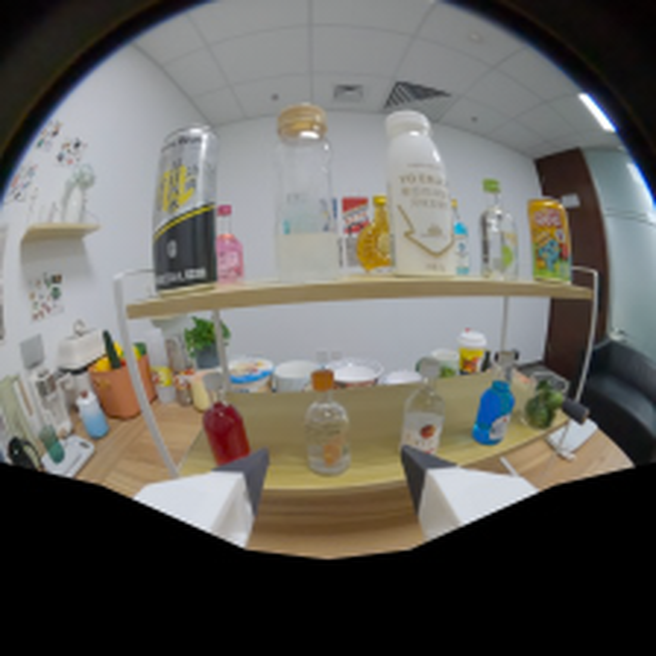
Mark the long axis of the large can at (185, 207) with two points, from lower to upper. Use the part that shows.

(186, 291) and (196, 127)

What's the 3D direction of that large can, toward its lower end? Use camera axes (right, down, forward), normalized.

x=0.02, y=0.97, z=0.23

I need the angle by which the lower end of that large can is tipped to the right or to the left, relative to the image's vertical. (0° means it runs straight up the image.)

4° to the left.

